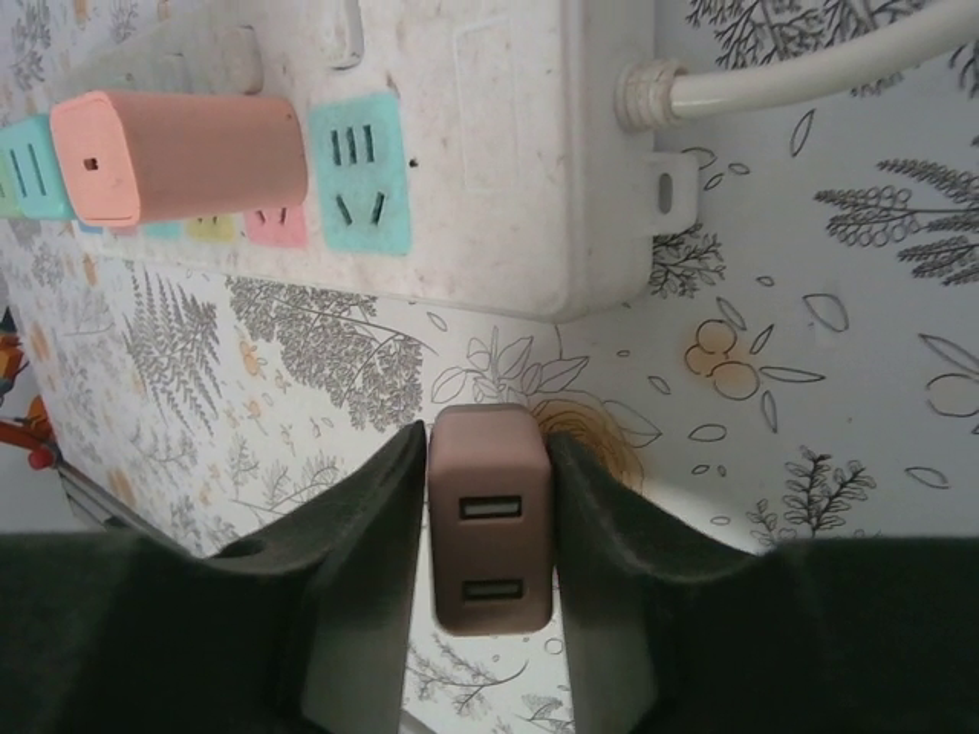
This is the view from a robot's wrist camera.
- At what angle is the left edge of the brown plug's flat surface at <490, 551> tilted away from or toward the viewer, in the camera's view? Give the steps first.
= Normal (right, down, forward): x=0.02, y=0.21, z=-0.98
Result: 1 degree toward
